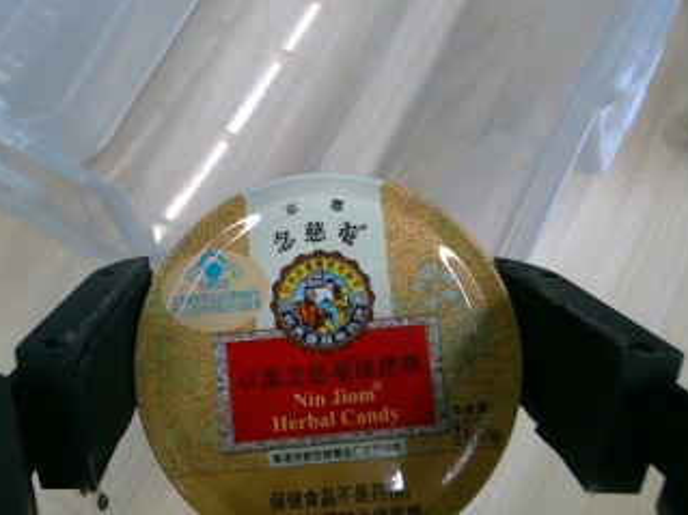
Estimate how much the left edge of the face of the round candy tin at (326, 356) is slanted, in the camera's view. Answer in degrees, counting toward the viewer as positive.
5

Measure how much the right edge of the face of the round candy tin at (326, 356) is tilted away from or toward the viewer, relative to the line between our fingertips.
1° toward the viewer

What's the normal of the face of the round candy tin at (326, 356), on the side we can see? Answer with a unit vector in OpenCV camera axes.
(0.13, -0.04, -0.99)

